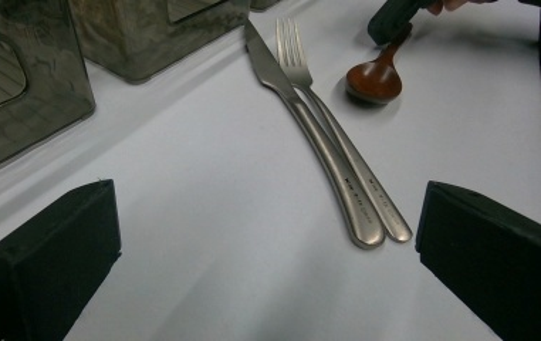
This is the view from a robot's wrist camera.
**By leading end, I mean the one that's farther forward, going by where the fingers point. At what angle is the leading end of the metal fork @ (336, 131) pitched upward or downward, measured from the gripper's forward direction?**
33 degrees up

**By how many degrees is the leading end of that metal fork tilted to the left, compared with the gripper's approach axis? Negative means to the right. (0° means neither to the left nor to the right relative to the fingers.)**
17

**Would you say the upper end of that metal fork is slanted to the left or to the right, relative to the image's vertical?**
left

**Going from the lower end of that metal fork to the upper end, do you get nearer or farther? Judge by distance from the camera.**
farther

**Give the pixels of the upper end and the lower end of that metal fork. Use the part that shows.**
(268, 27) and (406, 241)

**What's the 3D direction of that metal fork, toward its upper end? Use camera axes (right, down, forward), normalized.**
x=-0.30, y=-0.75, z=0.59

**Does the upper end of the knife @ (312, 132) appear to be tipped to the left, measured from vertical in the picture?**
yes

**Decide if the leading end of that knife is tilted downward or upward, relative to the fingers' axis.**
up

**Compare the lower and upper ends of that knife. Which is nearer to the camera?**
lower

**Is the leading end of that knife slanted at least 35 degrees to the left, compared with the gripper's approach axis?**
no

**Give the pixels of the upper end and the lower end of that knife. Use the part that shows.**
(241, 25) and (383, 242)

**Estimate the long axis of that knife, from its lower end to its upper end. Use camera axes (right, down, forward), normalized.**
x=-0.35, y=-0.74, z=0.57

